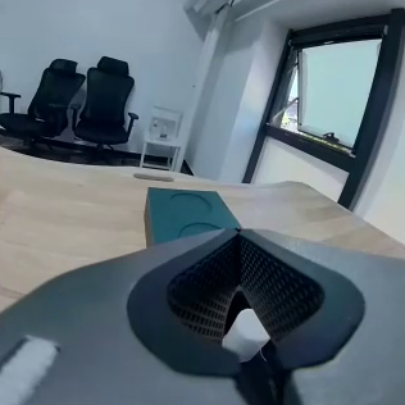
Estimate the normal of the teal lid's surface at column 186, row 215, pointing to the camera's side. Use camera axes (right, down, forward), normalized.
x=0.21, y=-0.84, z=-0.50
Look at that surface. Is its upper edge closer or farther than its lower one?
Farther.
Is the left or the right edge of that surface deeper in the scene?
Right.
